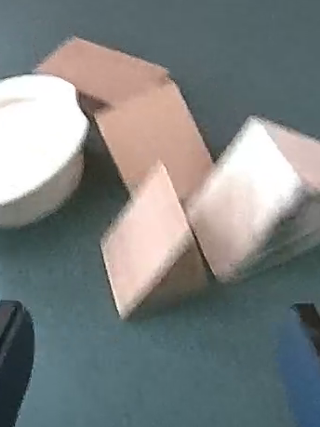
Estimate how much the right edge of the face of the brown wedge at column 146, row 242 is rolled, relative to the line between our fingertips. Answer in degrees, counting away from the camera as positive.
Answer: -53
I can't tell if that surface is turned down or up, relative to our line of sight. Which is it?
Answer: Up
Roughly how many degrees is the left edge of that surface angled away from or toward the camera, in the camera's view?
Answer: Away by 55 deg
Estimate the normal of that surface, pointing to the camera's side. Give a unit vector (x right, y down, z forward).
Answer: (-0.80, -0.18, -0.58)
